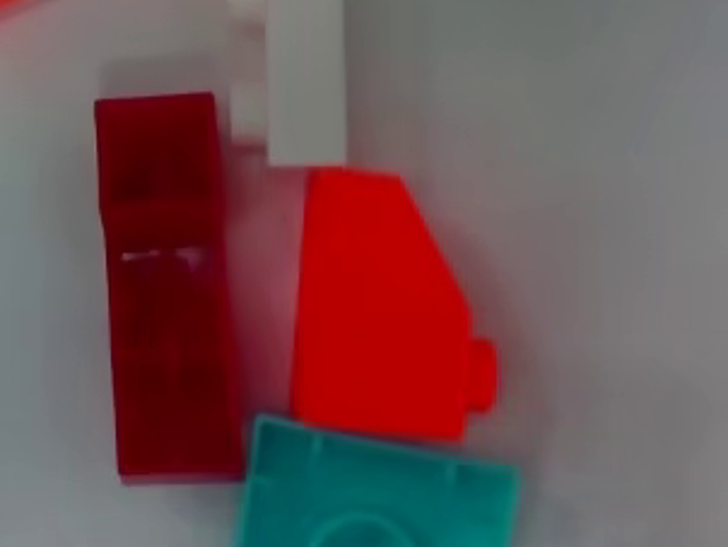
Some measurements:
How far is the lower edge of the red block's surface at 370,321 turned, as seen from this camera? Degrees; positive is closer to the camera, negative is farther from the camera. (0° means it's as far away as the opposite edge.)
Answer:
-3
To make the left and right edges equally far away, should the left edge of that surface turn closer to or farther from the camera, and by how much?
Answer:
Turn it farther from the camera by 4 degrees
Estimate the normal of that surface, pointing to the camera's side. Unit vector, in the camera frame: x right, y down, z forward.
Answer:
[0.07, 0.01, -1.00]
